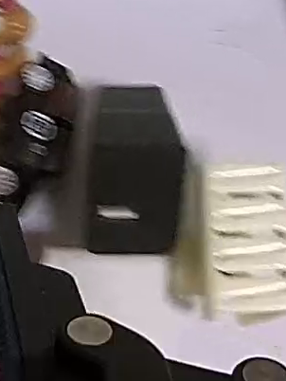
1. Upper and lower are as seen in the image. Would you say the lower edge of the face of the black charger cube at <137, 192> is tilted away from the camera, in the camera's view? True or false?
true
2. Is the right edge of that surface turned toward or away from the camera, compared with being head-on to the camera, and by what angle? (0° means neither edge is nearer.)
4 degrees away from the camera
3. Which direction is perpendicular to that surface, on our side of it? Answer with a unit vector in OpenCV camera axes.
[0.07, 0.50, -0.86]
